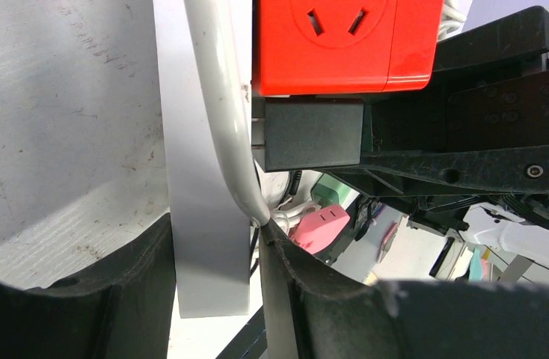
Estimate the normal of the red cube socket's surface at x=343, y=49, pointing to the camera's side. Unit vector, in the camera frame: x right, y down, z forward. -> x=0.12, y=0.37, z=-0.92
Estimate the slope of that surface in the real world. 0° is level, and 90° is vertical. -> 48°.
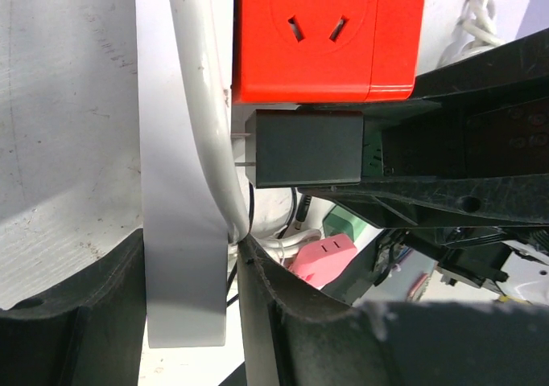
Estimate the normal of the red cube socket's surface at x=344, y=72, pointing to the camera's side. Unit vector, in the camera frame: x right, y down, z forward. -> x=0.14, y=0.26, z=-0.95
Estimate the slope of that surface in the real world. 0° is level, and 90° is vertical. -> 44°.
